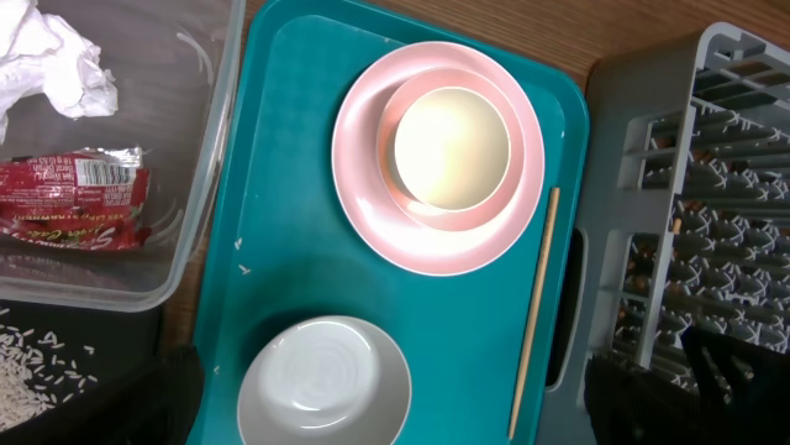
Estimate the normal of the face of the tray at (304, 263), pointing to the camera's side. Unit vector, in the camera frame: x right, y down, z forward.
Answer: [0.30, 0.05, -0.95]
